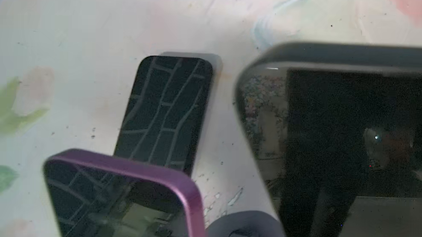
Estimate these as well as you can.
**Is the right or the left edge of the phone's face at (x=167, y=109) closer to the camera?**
right

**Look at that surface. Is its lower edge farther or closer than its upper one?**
closer

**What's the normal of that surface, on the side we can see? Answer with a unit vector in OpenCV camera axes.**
x=-0.60, y=-0.19, z=-0.78

